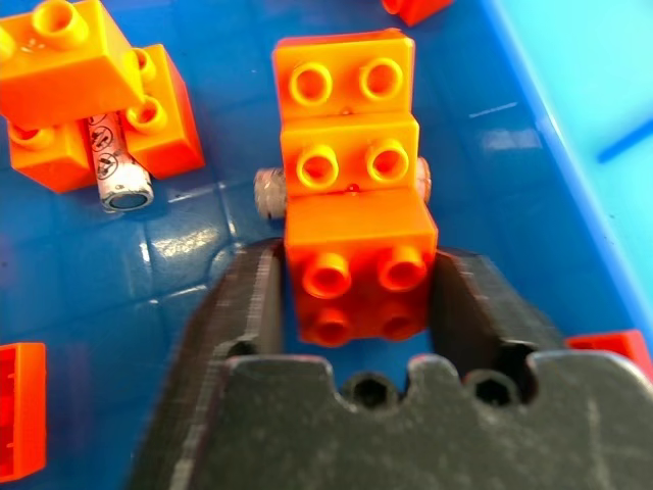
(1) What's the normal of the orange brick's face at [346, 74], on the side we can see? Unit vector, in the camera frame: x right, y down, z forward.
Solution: x=0.03, y=0.46, z=-0.88
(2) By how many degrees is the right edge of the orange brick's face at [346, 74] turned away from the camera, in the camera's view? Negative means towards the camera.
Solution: 4
